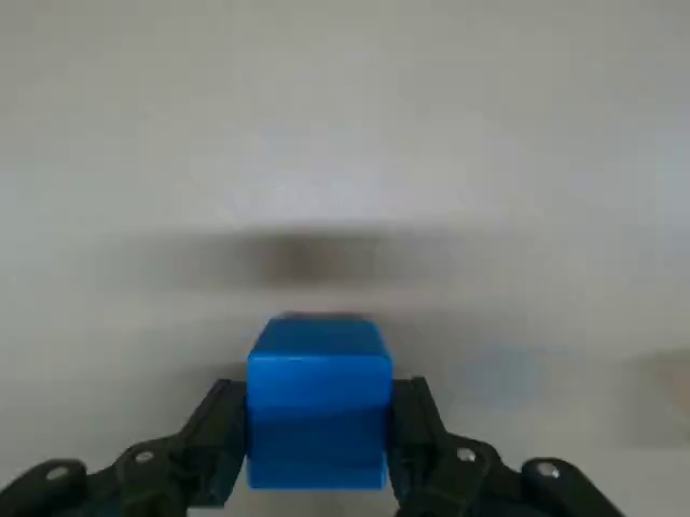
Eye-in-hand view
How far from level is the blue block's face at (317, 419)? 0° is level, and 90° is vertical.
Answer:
3°.
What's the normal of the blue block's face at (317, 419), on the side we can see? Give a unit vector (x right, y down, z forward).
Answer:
x=0.02, y=0.05, z=-1.00
